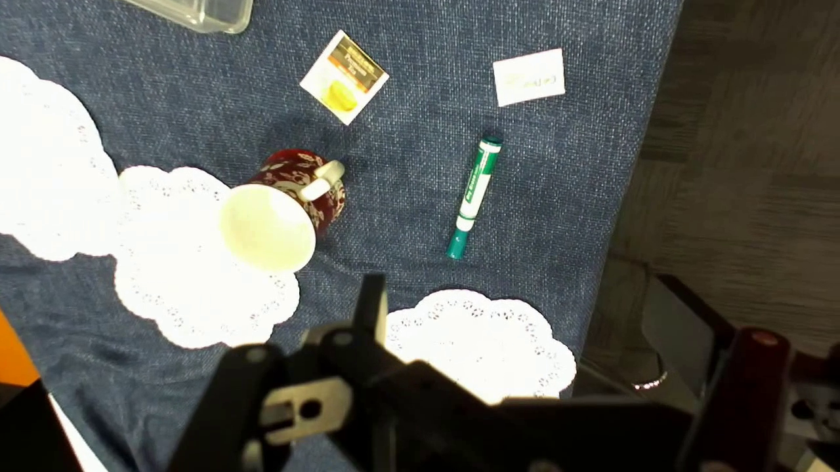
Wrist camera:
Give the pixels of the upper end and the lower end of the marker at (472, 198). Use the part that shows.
(493, 137) and (452, 258)
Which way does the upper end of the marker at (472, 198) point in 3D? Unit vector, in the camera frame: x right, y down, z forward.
(0.22, -0.80, -0.56)
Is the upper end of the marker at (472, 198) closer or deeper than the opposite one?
closer
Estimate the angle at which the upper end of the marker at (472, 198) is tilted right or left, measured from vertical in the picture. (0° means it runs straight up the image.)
19° right
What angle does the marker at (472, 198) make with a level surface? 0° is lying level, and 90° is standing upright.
3°
